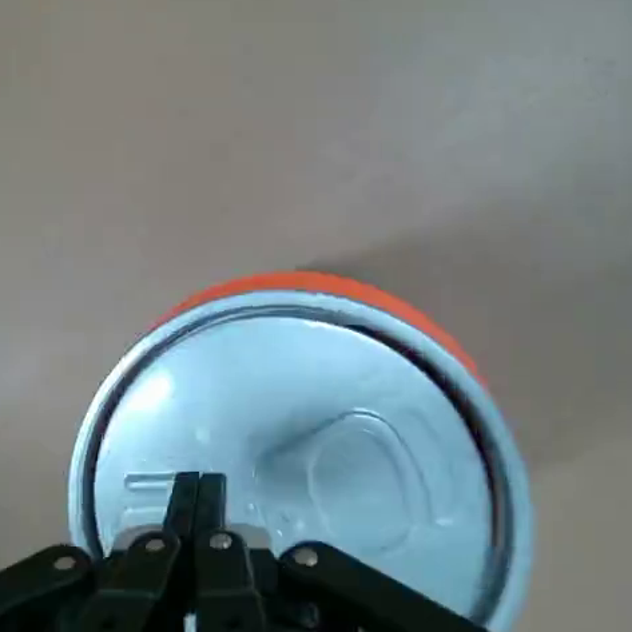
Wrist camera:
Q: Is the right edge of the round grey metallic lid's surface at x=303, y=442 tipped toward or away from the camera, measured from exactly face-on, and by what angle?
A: toward by 2 deg
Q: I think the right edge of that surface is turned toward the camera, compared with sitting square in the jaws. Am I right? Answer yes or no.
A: yes
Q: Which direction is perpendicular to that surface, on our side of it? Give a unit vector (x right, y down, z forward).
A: x=0.00, y=0.06, z=-1.00
